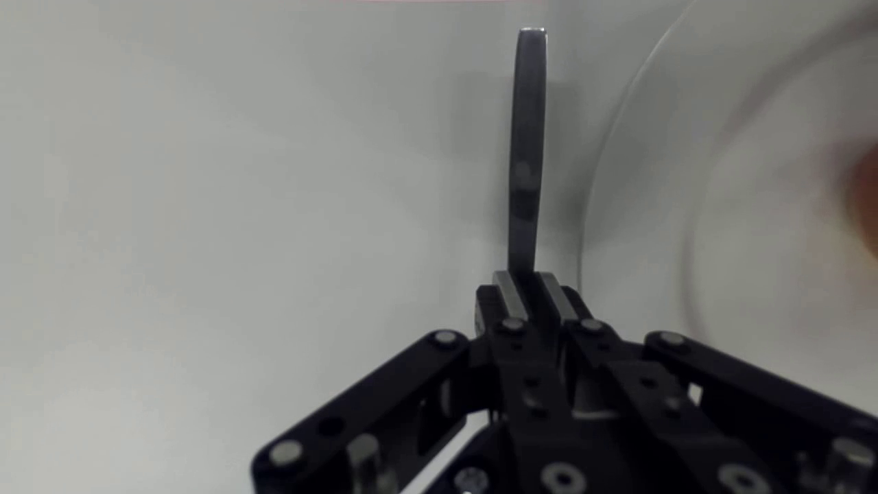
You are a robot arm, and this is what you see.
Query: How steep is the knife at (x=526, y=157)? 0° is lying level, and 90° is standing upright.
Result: 2 degrees
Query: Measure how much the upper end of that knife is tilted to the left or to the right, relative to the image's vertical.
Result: 3 degrees to the right
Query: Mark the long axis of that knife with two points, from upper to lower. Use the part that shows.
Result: (x=532, y=28) and (x=520, y=274)
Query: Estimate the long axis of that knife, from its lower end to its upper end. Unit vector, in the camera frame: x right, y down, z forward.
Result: (0.02, -0.99, -0.15)
